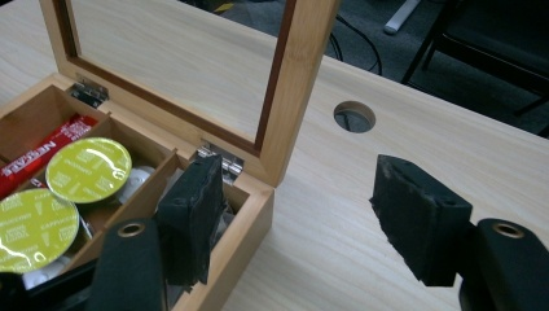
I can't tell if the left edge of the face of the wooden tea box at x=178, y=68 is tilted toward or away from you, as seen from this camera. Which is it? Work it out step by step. Normal (right, down, forward): [-0.35, 0.18, -0.92]
Result: Away
